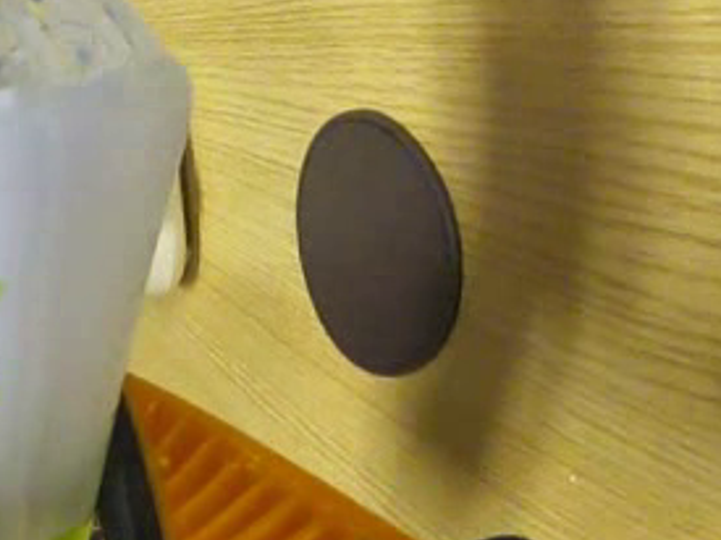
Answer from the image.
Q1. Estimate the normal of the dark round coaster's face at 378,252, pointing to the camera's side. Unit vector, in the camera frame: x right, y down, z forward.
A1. [-0.82, 0.16, -0.55]

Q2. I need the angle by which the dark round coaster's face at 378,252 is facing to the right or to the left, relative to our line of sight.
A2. 55 deg left

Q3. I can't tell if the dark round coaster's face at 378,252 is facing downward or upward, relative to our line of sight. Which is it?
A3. Down

